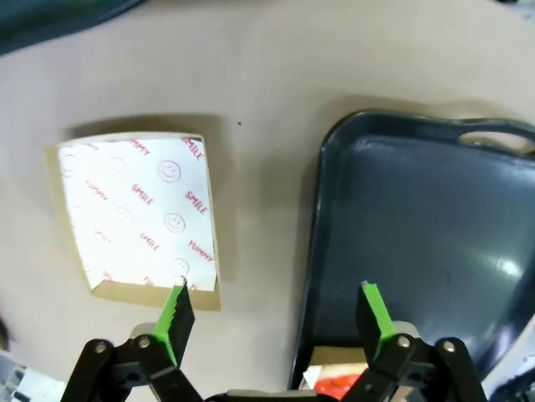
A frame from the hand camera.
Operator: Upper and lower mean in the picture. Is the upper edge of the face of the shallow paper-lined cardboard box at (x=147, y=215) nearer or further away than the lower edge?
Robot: Nearer
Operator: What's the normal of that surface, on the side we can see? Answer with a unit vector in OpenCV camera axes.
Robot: [-0.05, 0.44, -0.90]
